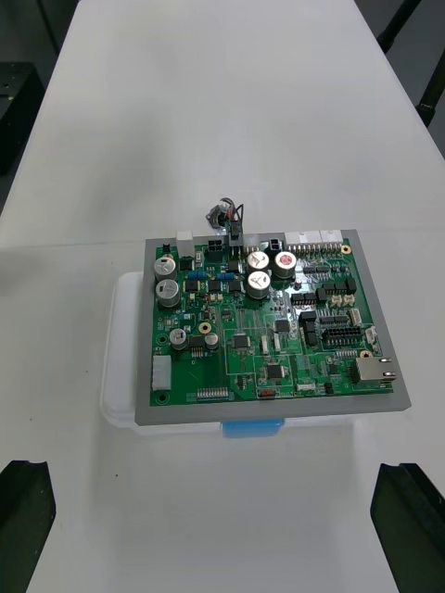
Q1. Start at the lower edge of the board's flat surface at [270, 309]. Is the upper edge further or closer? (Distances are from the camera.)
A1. further

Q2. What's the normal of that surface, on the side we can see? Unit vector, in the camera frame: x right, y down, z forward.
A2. [-0.02, -0.49, -0.87]

